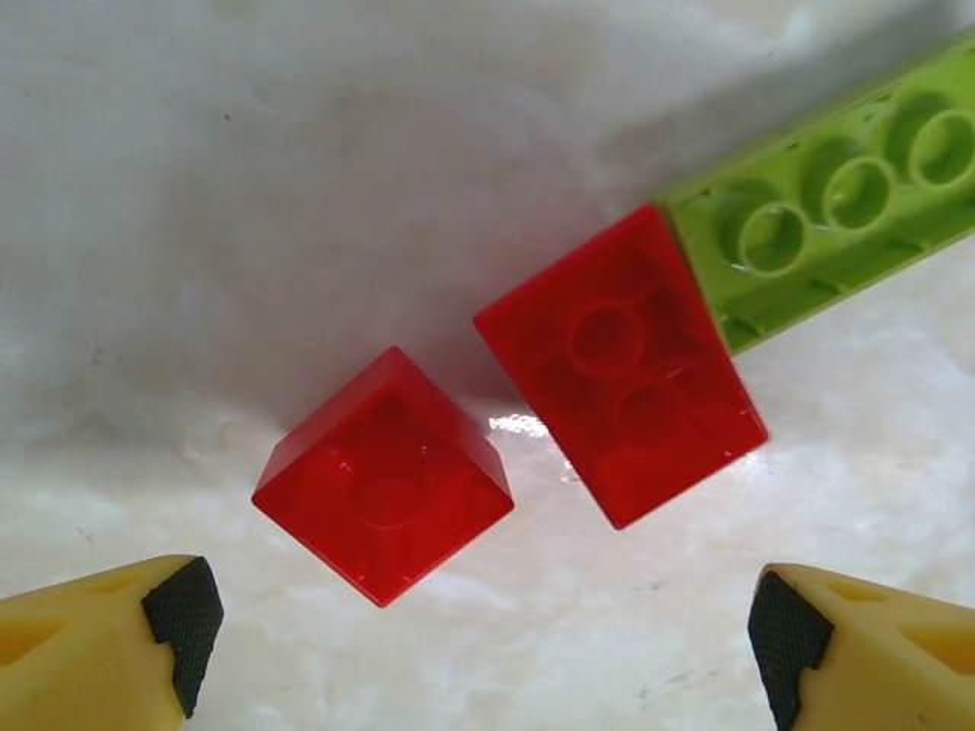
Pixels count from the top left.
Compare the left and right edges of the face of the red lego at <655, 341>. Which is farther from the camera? the right edge
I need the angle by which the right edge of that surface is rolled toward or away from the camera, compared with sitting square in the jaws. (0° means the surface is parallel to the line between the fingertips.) away from the camera by 5°
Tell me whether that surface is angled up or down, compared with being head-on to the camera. down
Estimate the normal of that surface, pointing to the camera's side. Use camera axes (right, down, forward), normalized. (0.10, 0.29, -0.95)
